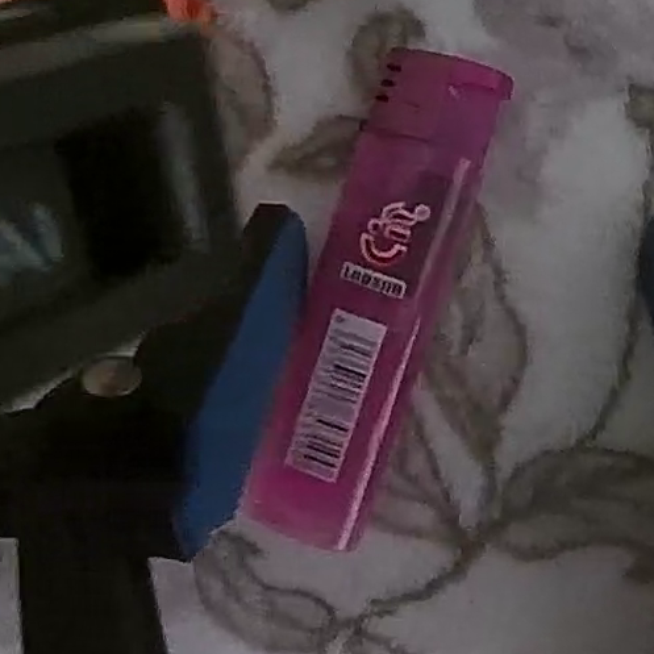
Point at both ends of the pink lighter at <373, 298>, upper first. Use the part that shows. <451, 53> and <295, 540>
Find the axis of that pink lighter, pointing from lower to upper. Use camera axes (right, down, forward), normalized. (0.31, -0.94, -0.14)
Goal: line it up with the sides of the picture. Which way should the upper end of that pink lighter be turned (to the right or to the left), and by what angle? Turn it 18 degrees left.
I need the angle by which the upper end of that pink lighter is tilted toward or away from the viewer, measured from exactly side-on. 5 degrees toward.
